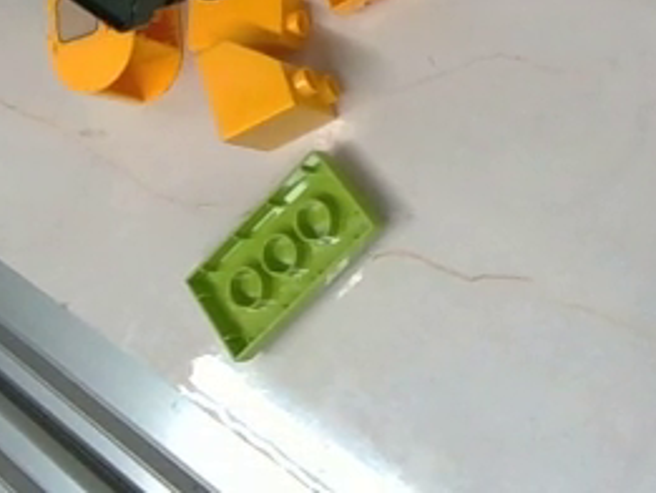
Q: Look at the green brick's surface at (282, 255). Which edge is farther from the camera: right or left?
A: Left
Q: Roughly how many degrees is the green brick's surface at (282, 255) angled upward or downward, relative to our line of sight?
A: Up by 3°
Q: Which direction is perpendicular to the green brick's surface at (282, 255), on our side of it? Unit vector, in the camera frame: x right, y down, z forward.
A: (-0.45, -0.05, -0.89)
